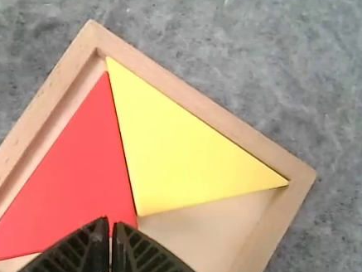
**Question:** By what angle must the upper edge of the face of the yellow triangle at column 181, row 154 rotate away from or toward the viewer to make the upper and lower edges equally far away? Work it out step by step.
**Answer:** Normal (right, down, forward): [0.27, -0.16, -0.95]
Result: Turn it 6 degrees toward the viewer

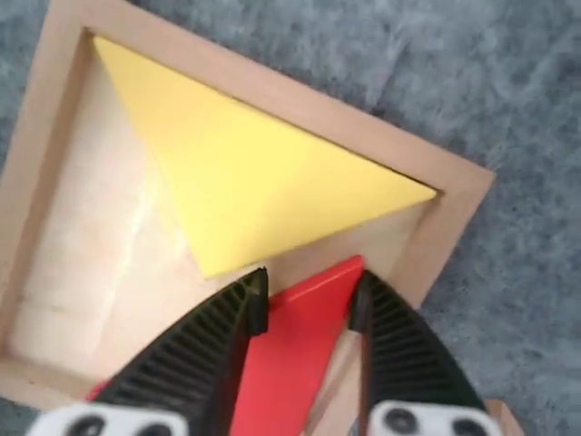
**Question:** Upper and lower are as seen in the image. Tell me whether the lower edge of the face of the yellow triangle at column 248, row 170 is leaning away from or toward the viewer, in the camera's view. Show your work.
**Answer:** Normal (right, down, forward): [-0.07, 0.29, -0.95]
Result: Away

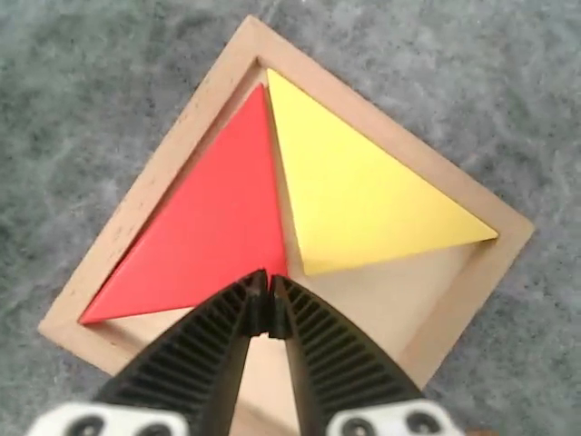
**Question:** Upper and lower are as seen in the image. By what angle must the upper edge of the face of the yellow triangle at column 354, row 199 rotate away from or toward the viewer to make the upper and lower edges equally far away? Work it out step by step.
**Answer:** Normal (right, down, forward): [0.09, 0.07, -0.99]
Result: Turn it 1 degree away from the viewer

